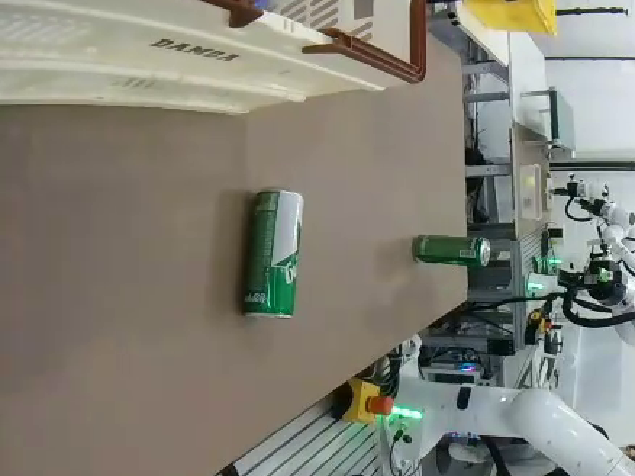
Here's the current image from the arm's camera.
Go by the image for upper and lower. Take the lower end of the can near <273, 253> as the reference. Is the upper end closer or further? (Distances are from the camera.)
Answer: Further.
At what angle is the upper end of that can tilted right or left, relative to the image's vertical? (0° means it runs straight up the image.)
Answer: Right by 5 degrees.
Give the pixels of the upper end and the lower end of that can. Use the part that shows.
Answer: <279, 190> and <268, 316>
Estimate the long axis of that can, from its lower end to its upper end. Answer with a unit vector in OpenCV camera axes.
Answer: [0.07, -0.98, 0.18]
